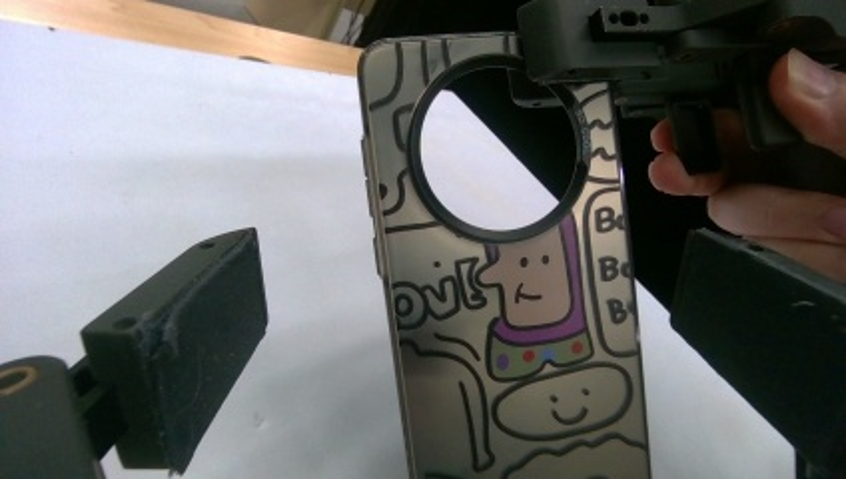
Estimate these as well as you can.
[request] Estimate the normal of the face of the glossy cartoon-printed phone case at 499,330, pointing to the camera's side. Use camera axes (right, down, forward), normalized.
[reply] x=0.12, y=0.02, z=-0.99
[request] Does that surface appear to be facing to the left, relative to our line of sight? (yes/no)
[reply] no
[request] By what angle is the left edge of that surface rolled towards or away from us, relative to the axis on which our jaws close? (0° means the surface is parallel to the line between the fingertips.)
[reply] 7° towards
